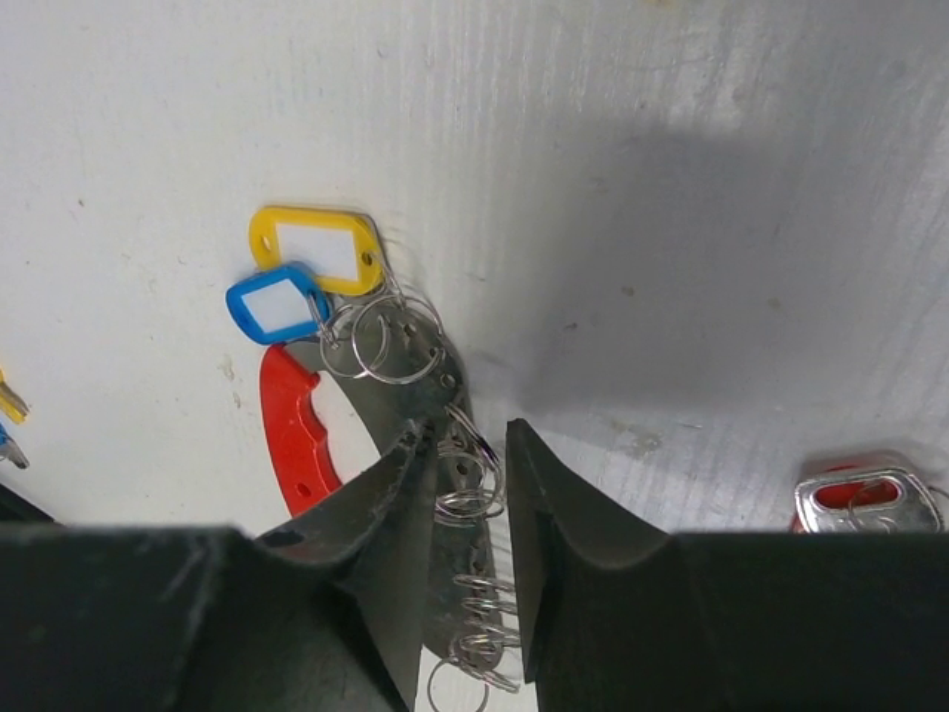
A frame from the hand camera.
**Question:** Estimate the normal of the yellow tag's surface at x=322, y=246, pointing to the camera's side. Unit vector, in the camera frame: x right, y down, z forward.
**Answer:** (-0.49, 0.41, -0.77)

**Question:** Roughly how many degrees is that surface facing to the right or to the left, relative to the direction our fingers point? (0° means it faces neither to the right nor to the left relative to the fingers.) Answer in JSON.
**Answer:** {"direction": "left", "degrees": 31}

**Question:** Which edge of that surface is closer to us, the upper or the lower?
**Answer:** upper

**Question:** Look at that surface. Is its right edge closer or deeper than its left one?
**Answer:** closer

